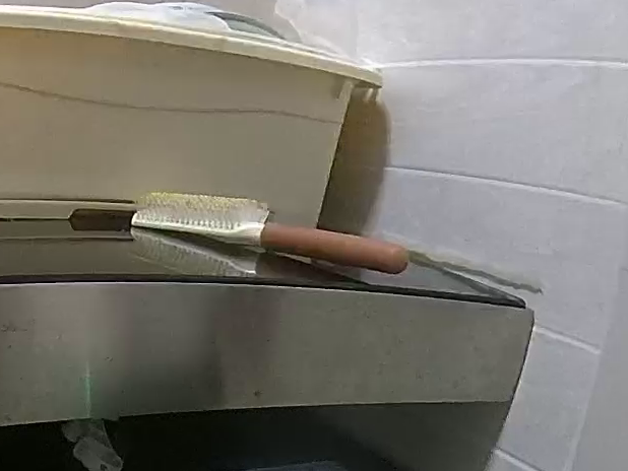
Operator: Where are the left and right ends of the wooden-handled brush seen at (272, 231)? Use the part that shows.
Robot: (136, 202) and (406, 268)
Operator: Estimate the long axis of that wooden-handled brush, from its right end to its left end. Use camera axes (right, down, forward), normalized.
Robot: [-0.88, -0.23, 0.41]
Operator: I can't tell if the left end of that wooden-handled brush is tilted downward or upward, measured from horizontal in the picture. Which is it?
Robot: up
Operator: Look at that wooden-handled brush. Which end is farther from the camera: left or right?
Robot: left
